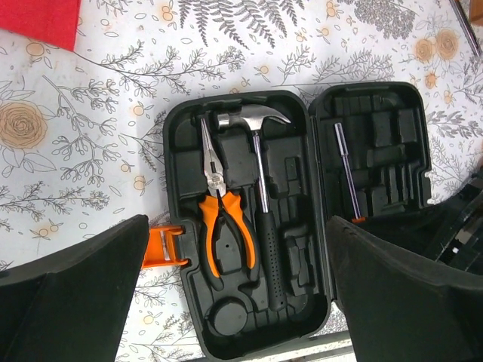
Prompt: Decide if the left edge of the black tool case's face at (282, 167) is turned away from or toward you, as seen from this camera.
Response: toward me

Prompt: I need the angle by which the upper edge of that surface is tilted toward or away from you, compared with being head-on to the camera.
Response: toward me by 2°

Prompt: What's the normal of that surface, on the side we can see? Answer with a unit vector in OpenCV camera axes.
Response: [0.31, 0.08, -0.95]

